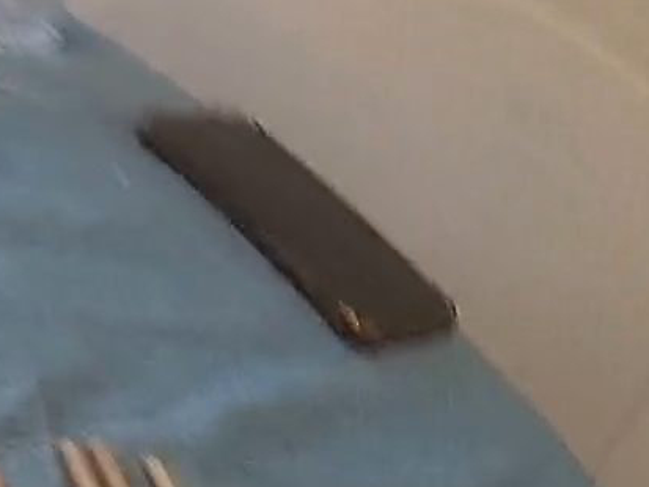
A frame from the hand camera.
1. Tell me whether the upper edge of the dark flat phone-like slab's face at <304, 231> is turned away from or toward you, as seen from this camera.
Away from me.
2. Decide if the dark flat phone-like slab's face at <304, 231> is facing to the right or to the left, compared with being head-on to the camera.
To the right.
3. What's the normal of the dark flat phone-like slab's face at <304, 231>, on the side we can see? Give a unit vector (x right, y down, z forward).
[0.40, -0.80, -0.44]
